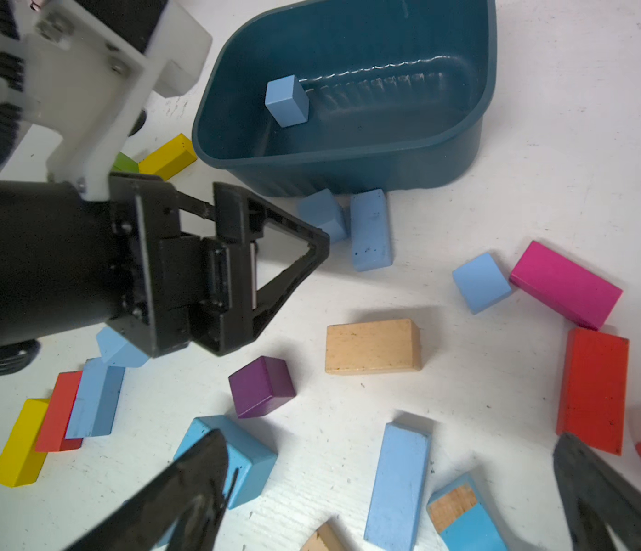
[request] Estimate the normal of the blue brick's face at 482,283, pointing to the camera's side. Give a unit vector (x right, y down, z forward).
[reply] [-0.47, -0.33, -0.82]
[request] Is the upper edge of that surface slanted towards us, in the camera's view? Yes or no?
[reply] No.
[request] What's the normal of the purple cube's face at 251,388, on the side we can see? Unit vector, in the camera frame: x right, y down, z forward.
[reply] [-0.43, -0.33, -0.84]
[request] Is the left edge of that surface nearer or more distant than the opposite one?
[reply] More distant.
